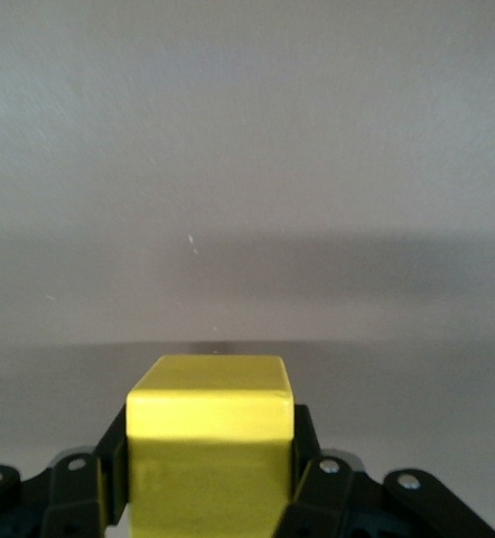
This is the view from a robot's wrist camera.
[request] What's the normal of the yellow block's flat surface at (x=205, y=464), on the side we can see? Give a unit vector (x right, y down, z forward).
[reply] x=0.01, y=0.02, z=-1.00
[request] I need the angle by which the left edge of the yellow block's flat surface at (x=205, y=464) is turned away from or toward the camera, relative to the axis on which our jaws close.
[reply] 0°
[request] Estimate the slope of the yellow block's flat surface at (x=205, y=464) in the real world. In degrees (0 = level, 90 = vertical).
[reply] 11°
